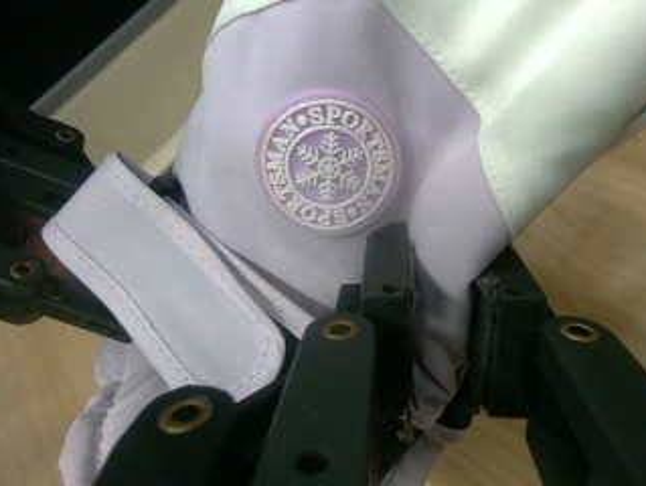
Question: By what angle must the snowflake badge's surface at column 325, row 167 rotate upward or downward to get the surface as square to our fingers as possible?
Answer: Turn it down by 3 degrees

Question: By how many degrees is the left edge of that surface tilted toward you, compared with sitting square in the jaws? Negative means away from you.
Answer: 2

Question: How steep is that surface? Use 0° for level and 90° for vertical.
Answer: 49 degrees

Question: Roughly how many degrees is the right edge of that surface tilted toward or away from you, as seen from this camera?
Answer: Toward by 6 degrees

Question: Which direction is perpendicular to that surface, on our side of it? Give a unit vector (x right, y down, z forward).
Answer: (-0.10, 0.25, -0.96)

